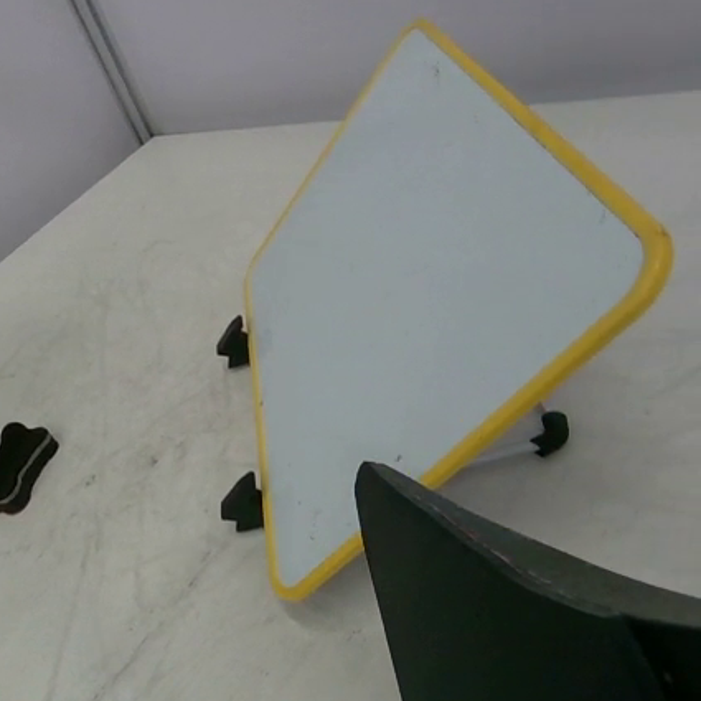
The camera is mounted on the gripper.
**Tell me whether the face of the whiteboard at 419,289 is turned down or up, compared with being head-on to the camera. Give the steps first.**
Normal (right, down, forward): (-0.80, -0.36, -0.47)
Result: Up.

